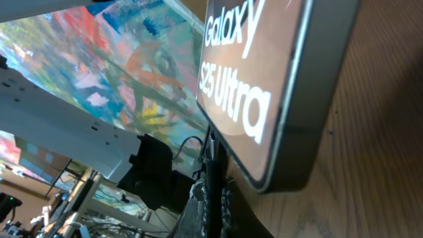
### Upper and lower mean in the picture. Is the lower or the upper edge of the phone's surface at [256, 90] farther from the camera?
The upper edge

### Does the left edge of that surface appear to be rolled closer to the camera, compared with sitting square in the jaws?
No

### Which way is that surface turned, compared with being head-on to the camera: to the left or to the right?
To the left

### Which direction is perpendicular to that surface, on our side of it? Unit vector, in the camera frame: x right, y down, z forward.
[-0.96, -0.10, -0.26]

